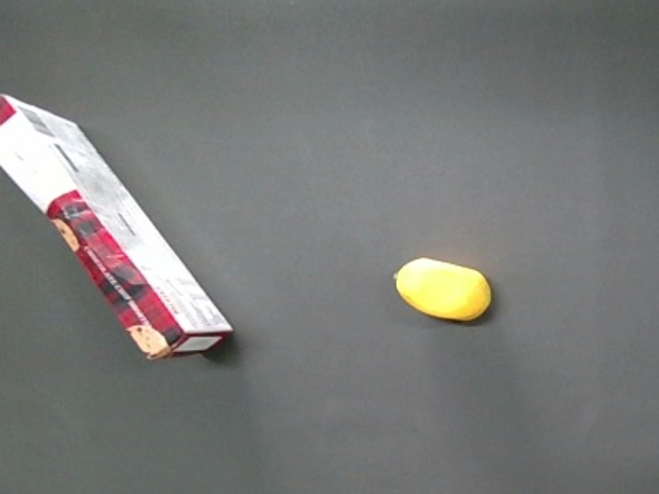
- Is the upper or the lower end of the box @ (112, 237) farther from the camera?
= The upper end.
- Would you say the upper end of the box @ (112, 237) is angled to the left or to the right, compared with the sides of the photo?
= To the left.
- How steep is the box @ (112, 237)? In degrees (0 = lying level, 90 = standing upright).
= 4 degrees.
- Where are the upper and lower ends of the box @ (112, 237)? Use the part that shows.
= (6, 94) and (196, 355)
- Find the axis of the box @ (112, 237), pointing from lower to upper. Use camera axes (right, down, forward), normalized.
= [-0.54, -0.78, 0.31]
